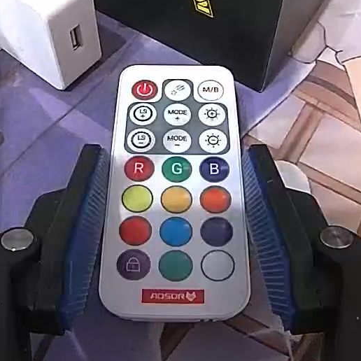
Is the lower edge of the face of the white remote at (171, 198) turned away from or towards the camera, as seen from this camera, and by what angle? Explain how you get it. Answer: Normal (right, down, forward): (-0.01, -0.42, -0.91)
Result: 23 degrees towards
